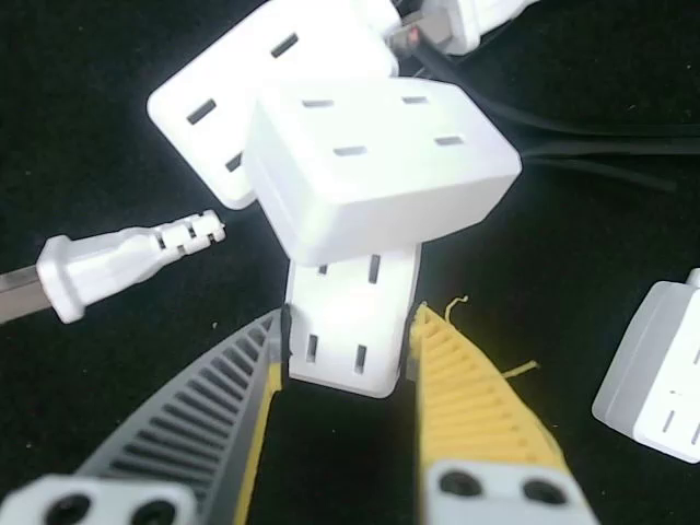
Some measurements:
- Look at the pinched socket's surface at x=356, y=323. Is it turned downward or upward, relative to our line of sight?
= down
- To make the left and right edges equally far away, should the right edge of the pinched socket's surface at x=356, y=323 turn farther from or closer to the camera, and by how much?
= turn it farther from the camera by 6 degrees
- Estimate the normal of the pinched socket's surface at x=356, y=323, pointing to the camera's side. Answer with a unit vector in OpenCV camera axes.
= (-0.11, 0.10, -0.99)
